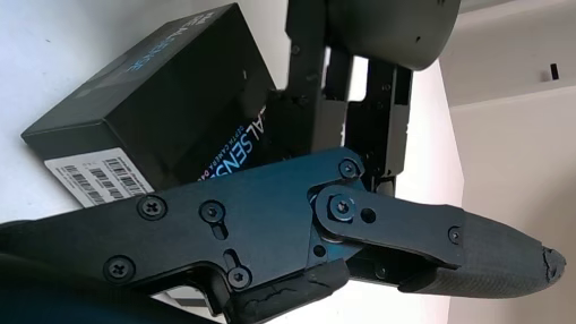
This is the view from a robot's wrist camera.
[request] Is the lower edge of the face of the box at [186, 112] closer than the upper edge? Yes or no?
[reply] yes
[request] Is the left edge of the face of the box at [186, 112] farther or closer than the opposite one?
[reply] closer
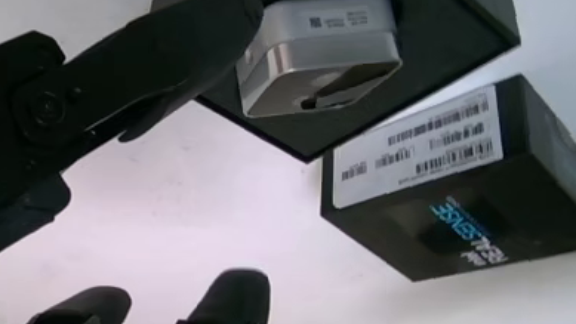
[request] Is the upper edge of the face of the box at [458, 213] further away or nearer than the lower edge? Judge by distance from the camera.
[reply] nearer
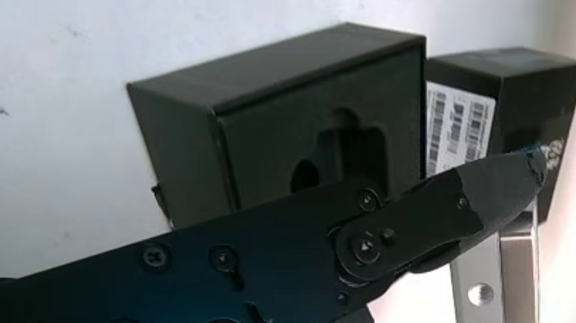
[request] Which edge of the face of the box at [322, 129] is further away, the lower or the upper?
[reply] the lower edge
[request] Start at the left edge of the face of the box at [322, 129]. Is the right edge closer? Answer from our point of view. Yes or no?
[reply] no
